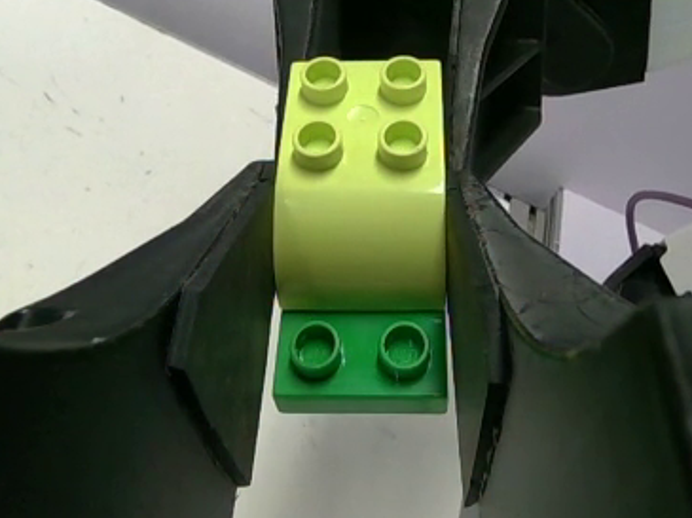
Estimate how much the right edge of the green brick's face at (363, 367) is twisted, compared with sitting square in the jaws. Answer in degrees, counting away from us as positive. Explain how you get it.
Normal (right, down, forward): [-0.08, -0.47, -0.88]
Line between the fingertips: [1.00, 0.01, -0.07]
Result: -2
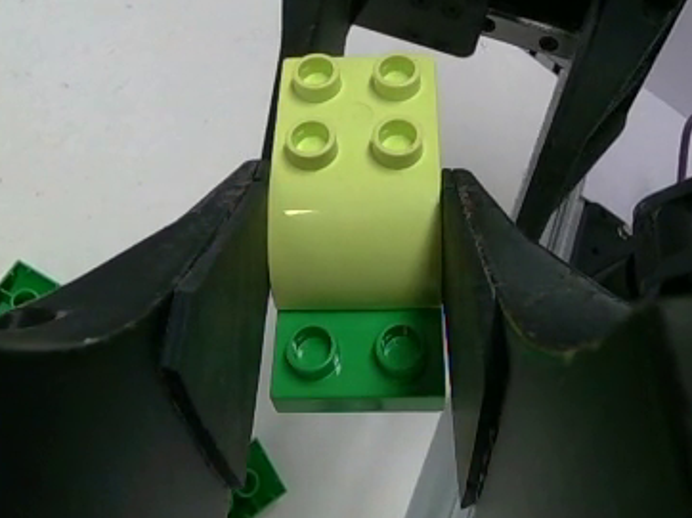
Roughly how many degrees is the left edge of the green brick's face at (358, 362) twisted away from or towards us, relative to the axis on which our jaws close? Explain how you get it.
Normal (right, down, forward): [-0.10, -0.33, -0.94]
Line between the fingertips: [1.00, 0.01, -0.06]
Result: 3 degrees away
